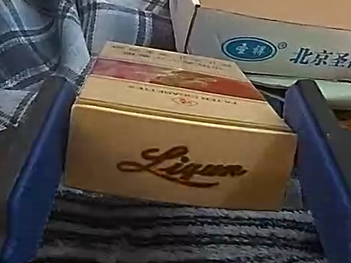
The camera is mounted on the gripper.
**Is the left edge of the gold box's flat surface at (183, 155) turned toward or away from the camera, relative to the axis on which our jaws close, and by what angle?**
0 degrees

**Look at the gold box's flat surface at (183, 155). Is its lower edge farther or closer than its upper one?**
farther

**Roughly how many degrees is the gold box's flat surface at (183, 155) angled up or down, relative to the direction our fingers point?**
11 degrees up

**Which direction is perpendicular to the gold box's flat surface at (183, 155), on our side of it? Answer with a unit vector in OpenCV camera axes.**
(0.00, 0.41, -0.91)

